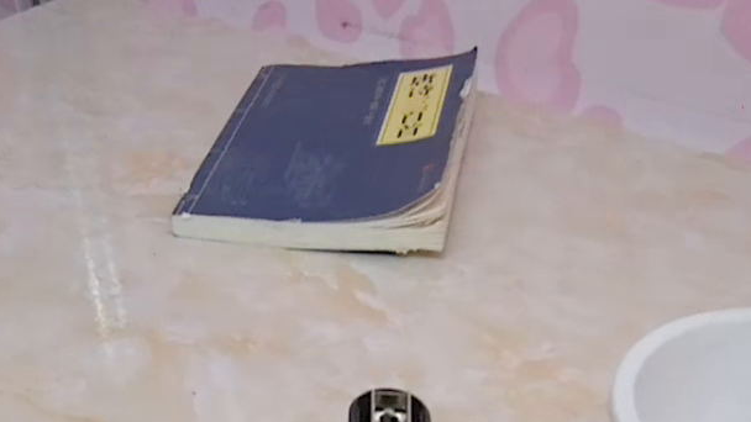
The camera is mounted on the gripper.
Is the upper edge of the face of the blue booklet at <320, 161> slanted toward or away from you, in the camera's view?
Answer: Away
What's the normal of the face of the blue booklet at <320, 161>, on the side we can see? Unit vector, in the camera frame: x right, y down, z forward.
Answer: (-0.04, -0.92, -0.40)
